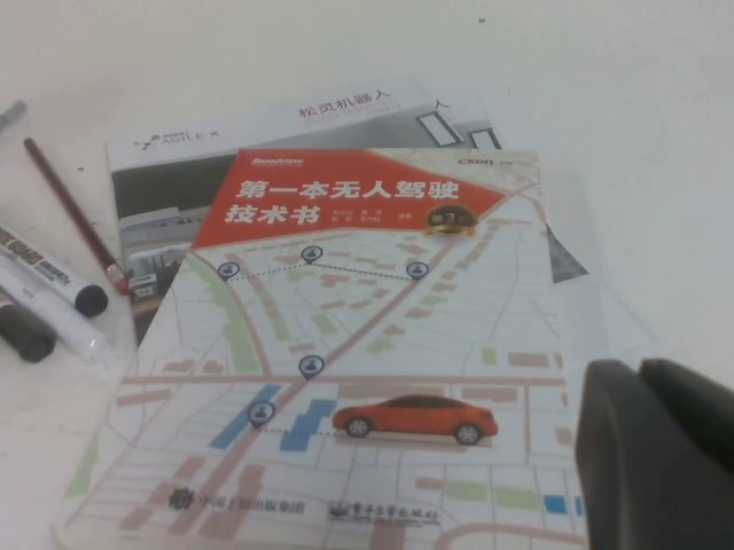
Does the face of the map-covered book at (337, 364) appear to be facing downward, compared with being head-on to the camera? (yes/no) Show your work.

Normal (right, down, forward): (-0.05, -0.75, -0.65)
Result: no

